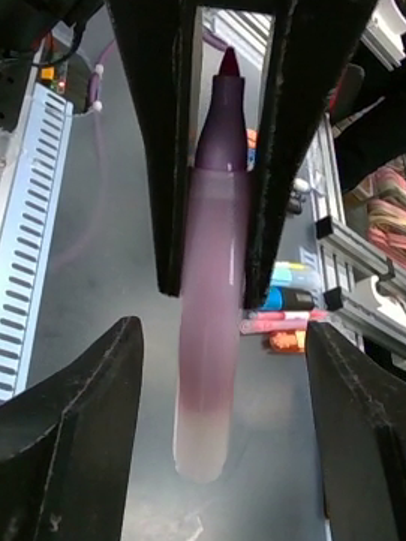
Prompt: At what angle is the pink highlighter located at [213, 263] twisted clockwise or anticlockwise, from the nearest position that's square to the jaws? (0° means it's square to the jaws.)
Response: clockwise by 5 degrees

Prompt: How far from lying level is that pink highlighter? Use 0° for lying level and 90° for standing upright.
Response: 35 degrees

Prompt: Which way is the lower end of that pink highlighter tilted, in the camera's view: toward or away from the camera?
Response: away

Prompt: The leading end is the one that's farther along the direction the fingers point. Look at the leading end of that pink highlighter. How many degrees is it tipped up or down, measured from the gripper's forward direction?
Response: up by 55 degrees

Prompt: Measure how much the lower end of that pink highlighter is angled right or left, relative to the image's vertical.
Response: left by 5 degrees

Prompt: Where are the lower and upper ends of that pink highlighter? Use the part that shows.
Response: [196, 481] and [231, 48]

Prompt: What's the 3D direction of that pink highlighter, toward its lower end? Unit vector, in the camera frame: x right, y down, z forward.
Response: x=-0.07, y=0.96, z=0.28

